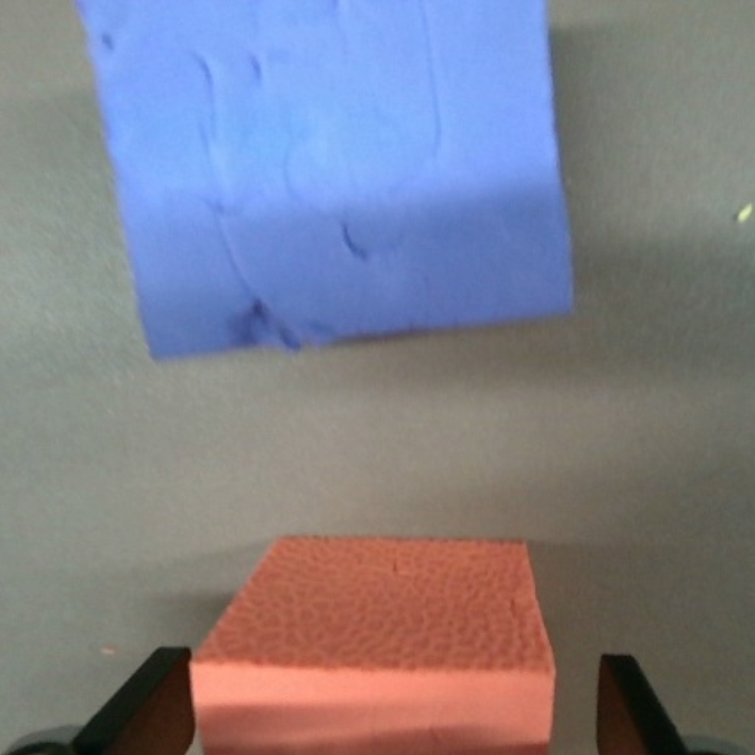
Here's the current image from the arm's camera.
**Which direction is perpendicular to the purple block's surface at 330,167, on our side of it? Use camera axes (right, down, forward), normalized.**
(-0.05, 0.15, -0.99)

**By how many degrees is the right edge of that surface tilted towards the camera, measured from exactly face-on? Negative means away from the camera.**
6

